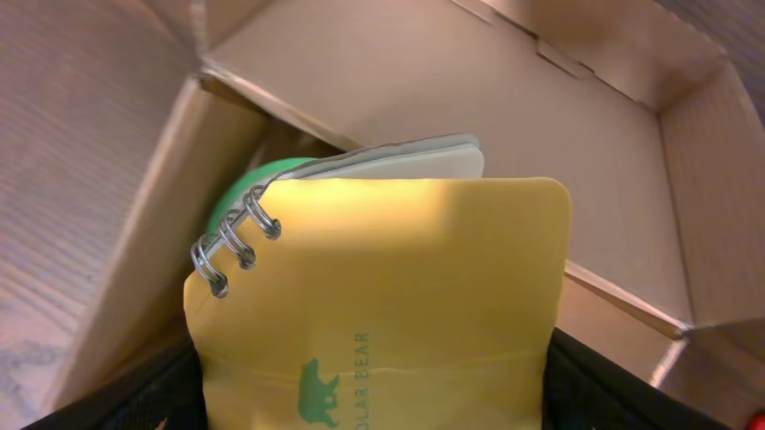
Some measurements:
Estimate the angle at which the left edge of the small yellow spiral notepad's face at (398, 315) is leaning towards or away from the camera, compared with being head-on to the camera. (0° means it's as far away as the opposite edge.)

7° towards.

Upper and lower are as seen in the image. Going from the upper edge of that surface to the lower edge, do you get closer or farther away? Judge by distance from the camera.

Farther away.

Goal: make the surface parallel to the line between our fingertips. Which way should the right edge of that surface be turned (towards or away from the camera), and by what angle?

Turn it 4° towards the camera.

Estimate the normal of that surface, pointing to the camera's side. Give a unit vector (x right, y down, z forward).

[0.07, 0.19, -0.98]

